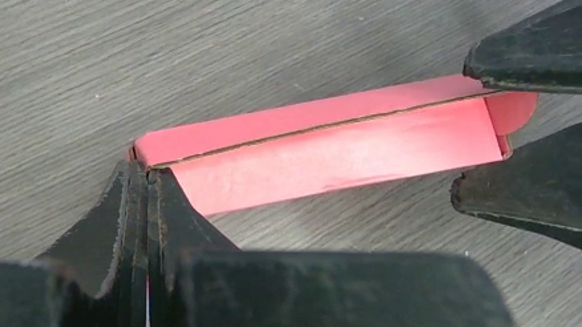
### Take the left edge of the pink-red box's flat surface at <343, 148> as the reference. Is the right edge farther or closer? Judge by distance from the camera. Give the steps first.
Normal (right, down, forward): (0.42, 0.23, -0.88)
Result: farther

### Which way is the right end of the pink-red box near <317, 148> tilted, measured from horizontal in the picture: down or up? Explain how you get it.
Ends: right <539, 103>; left <133, 185>
Result: up

